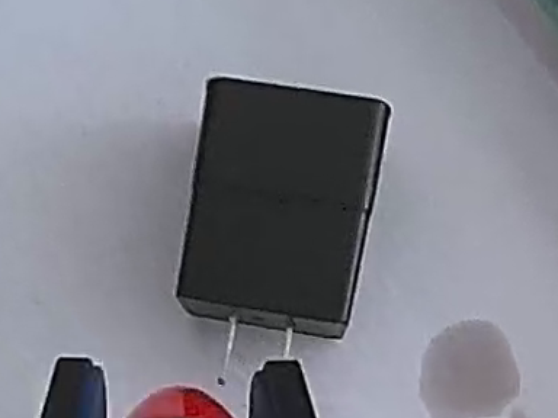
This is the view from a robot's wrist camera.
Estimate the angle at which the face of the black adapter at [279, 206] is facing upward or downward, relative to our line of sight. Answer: 13° upward.
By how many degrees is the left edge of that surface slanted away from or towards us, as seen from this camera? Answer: 0°.
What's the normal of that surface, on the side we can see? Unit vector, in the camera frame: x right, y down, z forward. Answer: (0.00, -0.22, -0.98)
